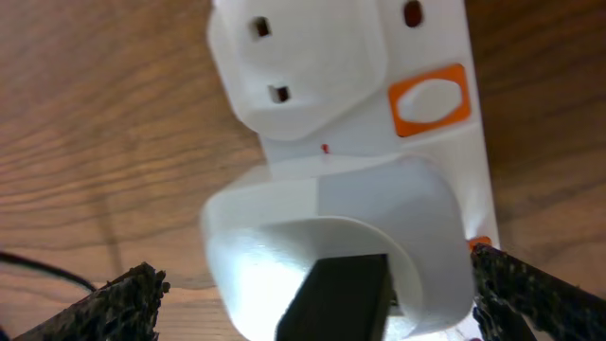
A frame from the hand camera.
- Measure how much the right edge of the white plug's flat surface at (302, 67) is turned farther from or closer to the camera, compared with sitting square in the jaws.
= 16 degrees closer
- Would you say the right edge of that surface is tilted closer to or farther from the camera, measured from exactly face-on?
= closer
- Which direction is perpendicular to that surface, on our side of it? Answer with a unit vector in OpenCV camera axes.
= (-0.27, 0.33, -0.90)
